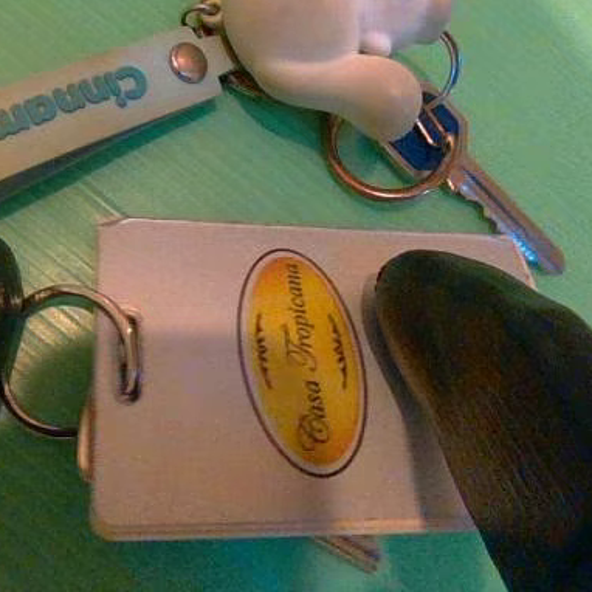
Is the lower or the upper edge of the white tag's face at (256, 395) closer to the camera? Lower
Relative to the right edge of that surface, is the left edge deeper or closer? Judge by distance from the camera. Closer
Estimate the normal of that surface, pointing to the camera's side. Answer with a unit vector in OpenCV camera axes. x=0.41, y=-0.32, z=-0.85
